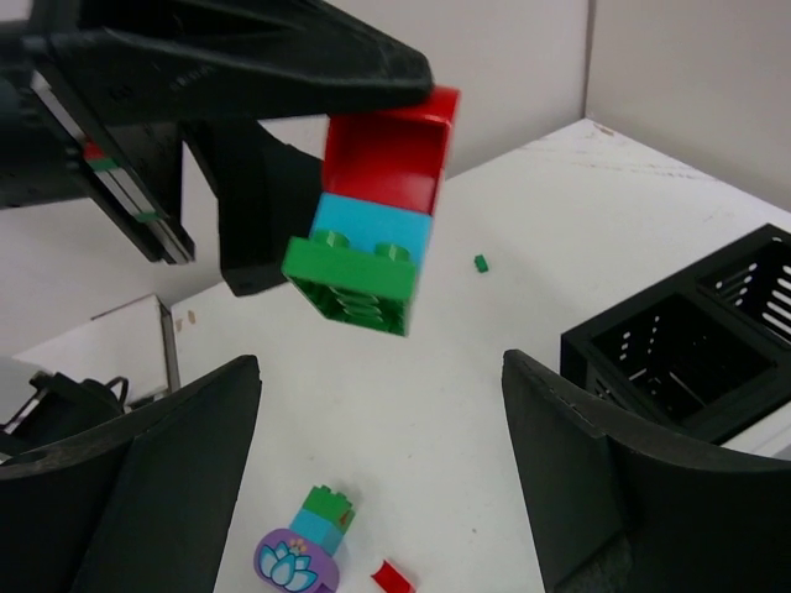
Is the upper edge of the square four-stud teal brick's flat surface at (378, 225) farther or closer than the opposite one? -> Farther.
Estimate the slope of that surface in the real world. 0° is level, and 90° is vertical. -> 31 degrees.
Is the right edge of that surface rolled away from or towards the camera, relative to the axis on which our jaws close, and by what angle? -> 0 degrees.
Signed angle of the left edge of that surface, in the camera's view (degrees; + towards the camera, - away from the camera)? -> -3
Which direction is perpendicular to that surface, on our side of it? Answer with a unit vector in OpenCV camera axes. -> [-0.01, -0.29, -0.96]
